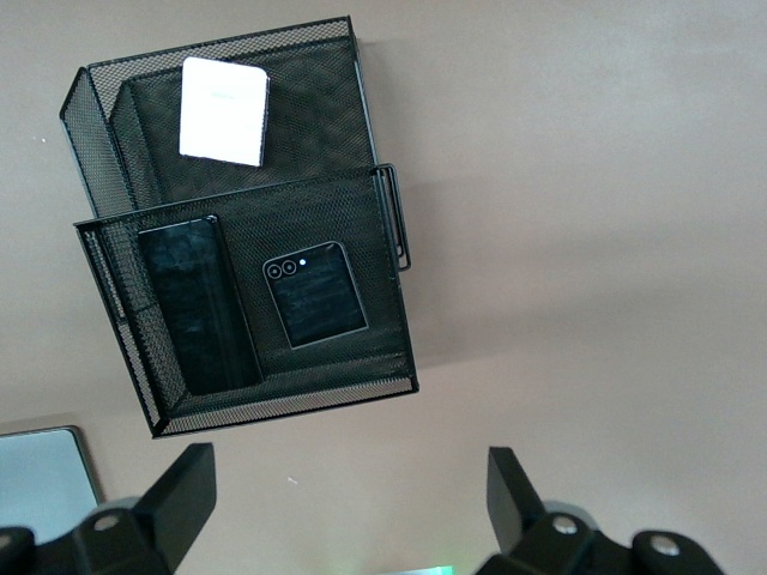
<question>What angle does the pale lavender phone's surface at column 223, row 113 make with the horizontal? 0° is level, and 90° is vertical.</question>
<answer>9 degrees</answer>
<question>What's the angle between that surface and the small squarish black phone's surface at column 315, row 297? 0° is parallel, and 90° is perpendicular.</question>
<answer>12 degrees</answer>
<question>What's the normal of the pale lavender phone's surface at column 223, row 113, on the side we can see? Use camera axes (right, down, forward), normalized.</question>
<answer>x=0.05, y=0.40, z=-0.92</answer>
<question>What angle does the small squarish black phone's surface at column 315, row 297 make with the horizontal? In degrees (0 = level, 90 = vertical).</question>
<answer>3 degrees</answer>
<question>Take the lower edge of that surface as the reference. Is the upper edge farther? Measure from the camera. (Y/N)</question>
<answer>N</answer>
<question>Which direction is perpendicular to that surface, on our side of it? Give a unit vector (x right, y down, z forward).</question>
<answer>x=0.01, y=0.20, z=-0.98</answer>
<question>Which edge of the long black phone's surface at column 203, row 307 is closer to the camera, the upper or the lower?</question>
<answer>The upper edge</answer>
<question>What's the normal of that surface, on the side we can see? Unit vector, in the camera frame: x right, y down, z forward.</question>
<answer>x=0.03, y=0.26, z=-0.97</answer>
